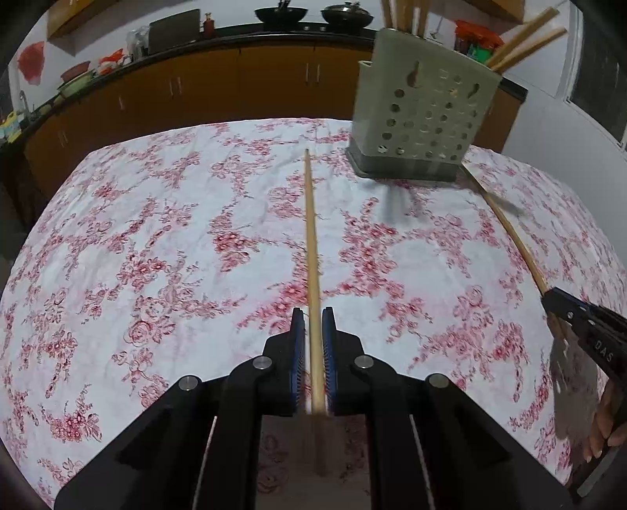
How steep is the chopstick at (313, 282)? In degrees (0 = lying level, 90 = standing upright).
1°
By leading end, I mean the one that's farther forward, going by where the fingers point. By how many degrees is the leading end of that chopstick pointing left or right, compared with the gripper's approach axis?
2° left
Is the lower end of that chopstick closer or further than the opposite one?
closer
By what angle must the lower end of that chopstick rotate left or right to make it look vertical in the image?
turn it 3° left
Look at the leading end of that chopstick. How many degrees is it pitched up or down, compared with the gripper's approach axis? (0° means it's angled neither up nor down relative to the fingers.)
37° up
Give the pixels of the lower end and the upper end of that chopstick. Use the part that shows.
(319, 415) and (307, 149)
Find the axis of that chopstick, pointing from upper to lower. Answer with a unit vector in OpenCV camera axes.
[0.04, 0.79, -0.62]
